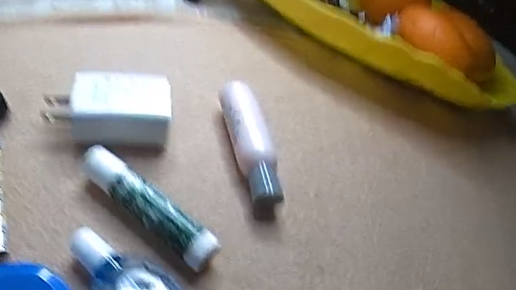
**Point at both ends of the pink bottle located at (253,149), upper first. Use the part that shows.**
(232,81) and (270,219)

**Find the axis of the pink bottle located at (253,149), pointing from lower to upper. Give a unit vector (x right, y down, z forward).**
x=-0.20, y=-0.81, z=0.56

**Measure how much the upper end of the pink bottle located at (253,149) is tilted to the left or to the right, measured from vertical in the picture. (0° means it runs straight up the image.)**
To the left by 16 degrees.

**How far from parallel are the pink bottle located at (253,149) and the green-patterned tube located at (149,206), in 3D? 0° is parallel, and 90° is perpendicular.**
39 degrees.

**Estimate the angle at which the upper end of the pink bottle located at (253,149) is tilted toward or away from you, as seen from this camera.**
Away from me by 34 degrees.

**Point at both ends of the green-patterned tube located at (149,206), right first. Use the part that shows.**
(211,262) and (83,153)

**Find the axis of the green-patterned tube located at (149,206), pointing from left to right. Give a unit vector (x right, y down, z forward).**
x=0.77, y=0.58, z=-0.27

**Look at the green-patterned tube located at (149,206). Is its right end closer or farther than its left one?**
Closer.

